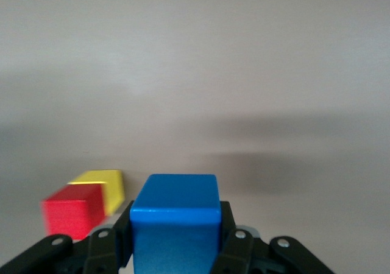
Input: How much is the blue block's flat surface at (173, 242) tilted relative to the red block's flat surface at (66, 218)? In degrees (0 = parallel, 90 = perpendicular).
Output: 3°
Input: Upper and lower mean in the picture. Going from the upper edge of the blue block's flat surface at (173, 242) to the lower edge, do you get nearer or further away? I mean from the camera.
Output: further away
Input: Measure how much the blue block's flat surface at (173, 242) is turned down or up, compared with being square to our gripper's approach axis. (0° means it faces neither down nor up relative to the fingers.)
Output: down by 3°
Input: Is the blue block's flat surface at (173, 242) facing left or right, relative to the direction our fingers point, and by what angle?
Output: left by 2°
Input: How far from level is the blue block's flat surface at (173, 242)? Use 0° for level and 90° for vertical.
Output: 3°
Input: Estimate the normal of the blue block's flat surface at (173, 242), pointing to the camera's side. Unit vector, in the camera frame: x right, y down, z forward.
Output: x=-0.03, y=0.20, z=-0.98
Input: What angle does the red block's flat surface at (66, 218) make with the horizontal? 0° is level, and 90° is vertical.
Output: 4°
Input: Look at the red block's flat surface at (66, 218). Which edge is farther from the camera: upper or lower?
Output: lower
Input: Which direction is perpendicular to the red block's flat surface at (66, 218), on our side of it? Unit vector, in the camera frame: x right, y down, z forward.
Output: x=-0.04, y=0.15, z=-0.99
